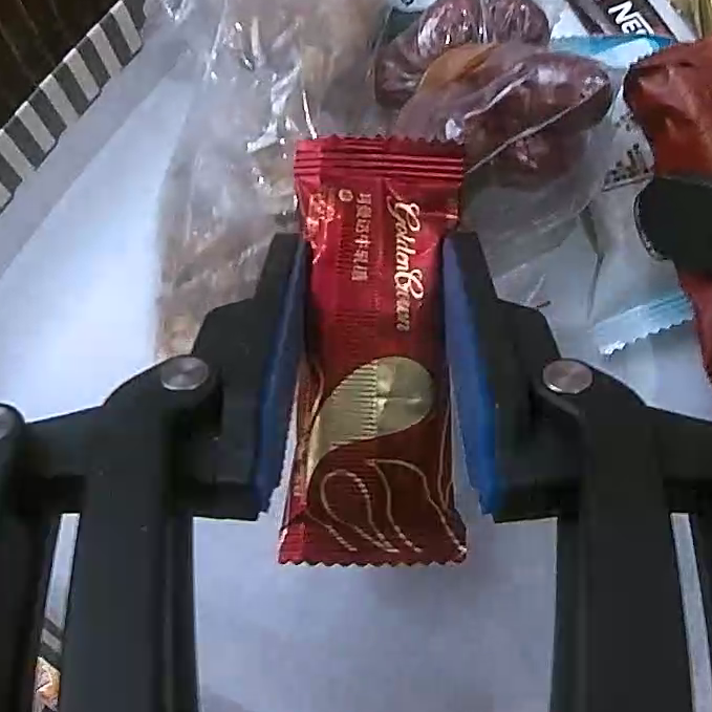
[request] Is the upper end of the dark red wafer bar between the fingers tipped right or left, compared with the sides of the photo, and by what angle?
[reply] right by 1 deg
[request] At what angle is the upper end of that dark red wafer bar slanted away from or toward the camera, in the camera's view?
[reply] away by 7 deg
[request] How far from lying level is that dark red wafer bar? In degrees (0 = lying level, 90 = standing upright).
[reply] 10 deg
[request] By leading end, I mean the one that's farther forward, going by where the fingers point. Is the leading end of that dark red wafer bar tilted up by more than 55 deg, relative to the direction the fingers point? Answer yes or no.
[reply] no
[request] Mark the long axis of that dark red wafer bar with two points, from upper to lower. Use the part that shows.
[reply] x=374, y=137 and x=367, y=565
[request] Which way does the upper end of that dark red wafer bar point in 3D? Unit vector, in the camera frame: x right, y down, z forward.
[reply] (0.02, -0.99, 0.10)
